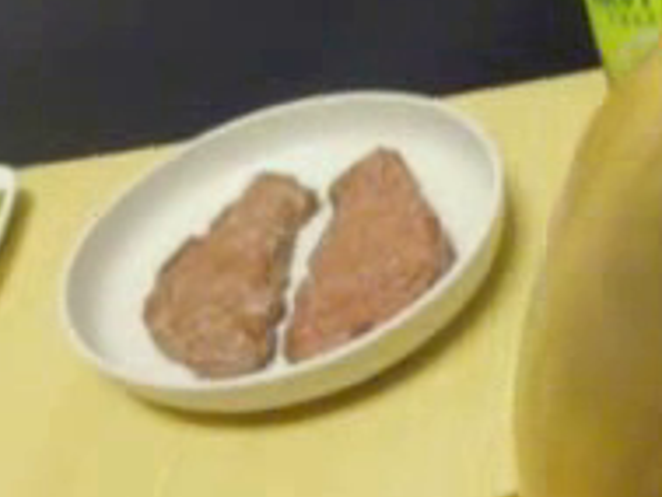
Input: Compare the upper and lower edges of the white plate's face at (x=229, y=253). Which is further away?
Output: upper
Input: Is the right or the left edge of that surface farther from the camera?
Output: left
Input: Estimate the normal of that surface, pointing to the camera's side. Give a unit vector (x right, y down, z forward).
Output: x=-0.37, y=-0.71, z=-0.59
